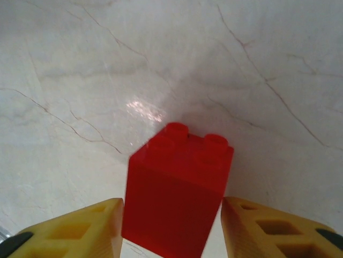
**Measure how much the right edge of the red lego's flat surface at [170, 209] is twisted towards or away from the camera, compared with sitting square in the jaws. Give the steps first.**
Normal (right, down, forward): x=-0.32, y=0.33, z=-0.89
Line between the fingertips: x=1.00, y=-0.01, z=0.00
Result: Towards the camera by 19 degrees

